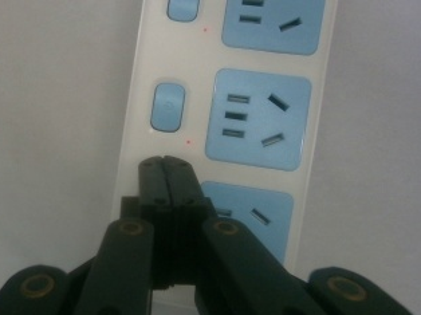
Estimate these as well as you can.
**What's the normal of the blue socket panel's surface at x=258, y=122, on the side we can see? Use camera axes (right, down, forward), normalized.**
[0.15, -0.01, -0.99]

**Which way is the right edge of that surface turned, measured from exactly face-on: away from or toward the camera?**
away from the camera

